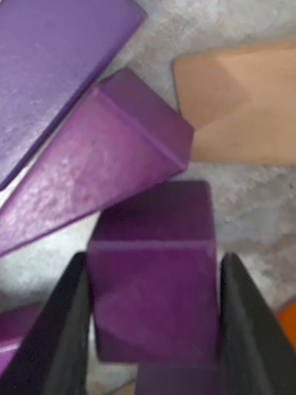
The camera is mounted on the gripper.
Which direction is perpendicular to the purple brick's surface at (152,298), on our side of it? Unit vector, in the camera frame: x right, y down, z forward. [-0.12, 0.45, -0.89]
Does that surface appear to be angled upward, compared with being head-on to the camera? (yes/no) no
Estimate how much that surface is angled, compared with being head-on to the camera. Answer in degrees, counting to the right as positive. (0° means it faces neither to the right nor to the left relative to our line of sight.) -7
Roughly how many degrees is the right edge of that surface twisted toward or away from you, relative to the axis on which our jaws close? 4 degrees toward me
